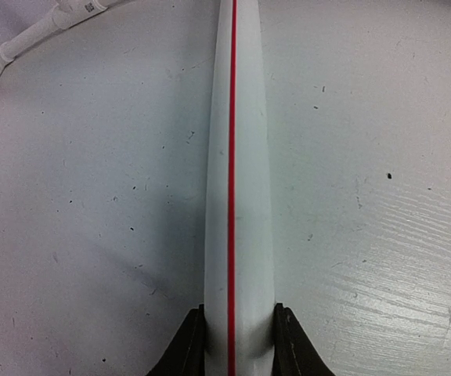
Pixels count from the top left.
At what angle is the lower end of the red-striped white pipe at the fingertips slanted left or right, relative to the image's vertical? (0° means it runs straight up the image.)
0°
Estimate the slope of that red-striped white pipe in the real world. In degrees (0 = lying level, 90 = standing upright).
1°
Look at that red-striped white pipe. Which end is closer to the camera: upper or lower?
the lower end
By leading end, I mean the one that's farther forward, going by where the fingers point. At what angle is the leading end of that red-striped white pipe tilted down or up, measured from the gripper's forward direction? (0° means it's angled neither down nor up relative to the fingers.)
44° up
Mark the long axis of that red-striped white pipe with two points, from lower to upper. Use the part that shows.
(239, 375) and (241, 0)
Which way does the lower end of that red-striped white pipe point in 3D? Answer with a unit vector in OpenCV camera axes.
x=-0.02, y=0.94, z=-0.33
